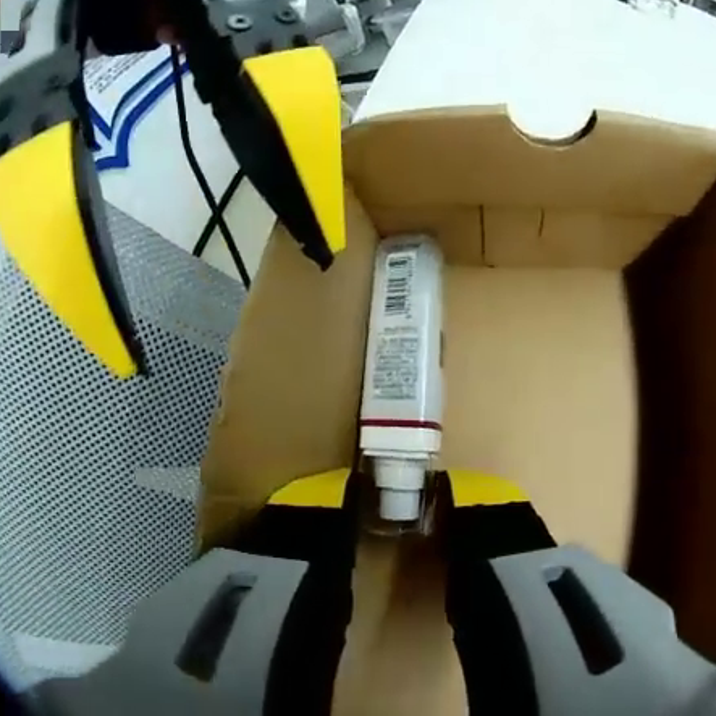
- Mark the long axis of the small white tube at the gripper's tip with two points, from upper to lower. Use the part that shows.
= (405, 236) and (399, 521)
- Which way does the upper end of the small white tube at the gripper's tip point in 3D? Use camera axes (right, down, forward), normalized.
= (0.05, -0.98, 0.18)
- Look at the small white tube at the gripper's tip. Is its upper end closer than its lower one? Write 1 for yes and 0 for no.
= 0
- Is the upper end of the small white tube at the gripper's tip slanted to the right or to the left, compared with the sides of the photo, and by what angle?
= 1° right.
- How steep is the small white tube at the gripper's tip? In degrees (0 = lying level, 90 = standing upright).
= 9°.
